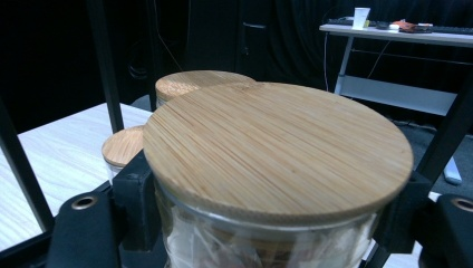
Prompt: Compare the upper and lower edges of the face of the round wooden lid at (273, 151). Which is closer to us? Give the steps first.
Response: Normal (right, down, forward): (0.03, -0.84, -0.55)
Result: The lower edge.

